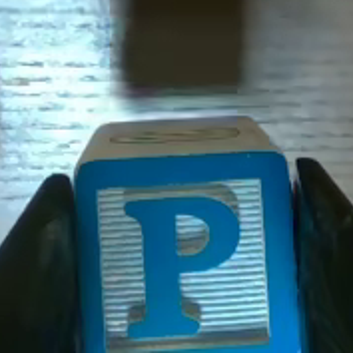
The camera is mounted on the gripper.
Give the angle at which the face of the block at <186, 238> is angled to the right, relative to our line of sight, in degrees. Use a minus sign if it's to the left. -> 2
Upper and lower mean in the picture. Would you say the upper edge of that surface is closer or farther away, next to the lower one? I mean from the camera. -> Closer
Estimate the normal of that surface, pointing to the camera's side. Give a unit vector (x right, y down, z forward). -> (0.03, 0.18, -0.98)
